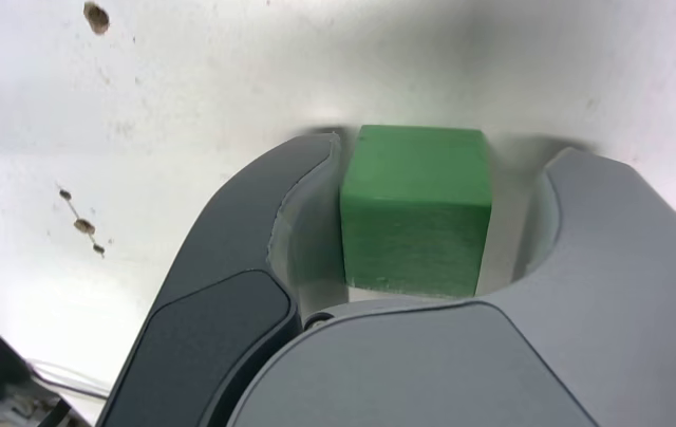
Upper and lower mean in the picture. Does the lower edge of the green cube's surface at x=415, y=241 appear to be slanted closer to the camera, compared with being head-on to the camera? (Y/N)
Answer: N
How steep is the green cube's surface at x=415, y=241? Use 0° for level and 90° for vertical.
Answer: 5°
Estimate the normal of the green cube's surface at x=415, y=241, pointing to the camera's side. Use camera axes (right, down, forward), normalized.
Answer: [-0.16, 0.59, -0.79]
